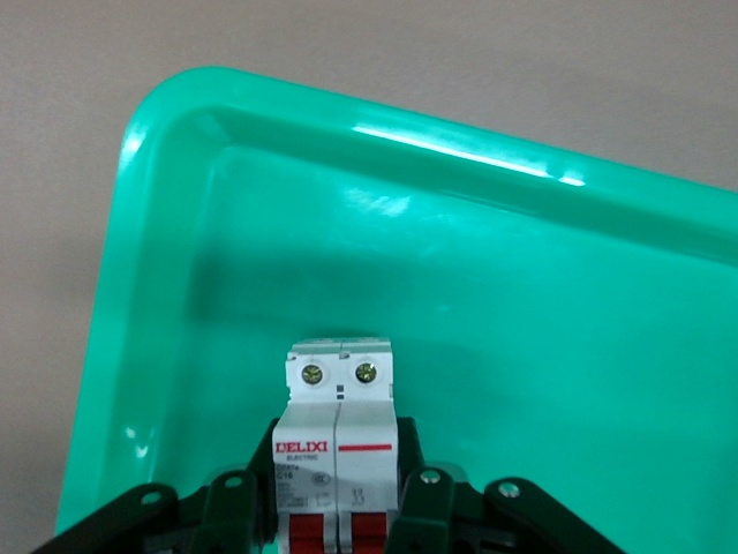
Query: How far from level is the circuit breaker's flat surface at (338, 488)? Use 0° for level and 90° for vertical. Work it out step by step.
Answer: Normal (right, down, forward): x=0.01, y=-0.06, z=-1.00
Up: x=-0.02, y=0.10, z=-0.99
Result: 10 degrees
